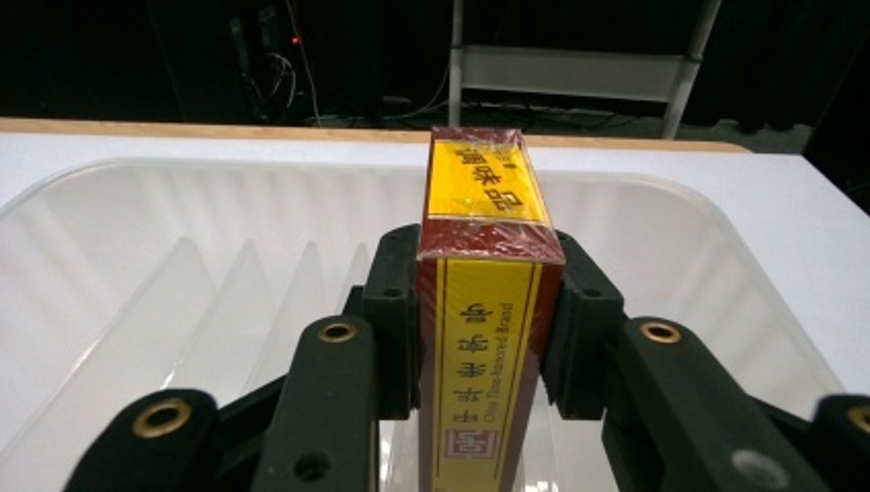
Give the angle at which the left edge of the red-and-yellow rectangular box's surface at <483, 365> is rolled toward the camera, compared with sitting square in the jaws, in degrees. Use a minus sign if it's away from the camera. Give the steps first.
Normal (right, down, forward): [0.01, 0.52, -0.86]
Line between the fingertips: [1.00, 0.01, 0.01]
Result: 0
